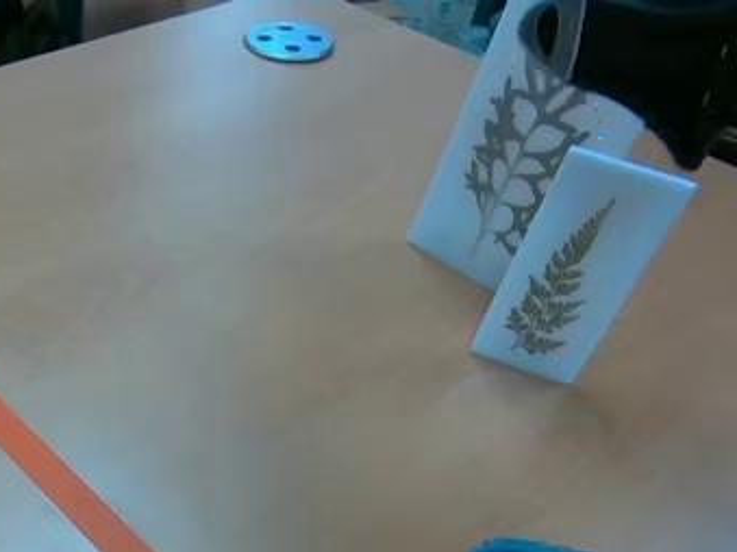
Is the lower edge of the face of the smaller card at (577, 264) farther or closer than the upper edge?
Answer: farther
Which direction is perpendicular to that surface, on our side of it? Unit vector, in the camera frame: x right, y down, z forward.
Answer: (-0.27, 0.43, -0.86)
